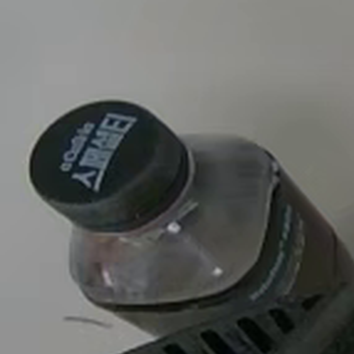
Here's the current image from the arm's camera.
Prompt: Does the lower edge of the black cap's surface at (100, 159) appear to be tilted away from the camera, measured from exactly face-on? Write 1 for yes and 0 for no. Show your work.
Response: Normal (right, down, forward): [-0.44, -0.46, -0.77]
Result: 0

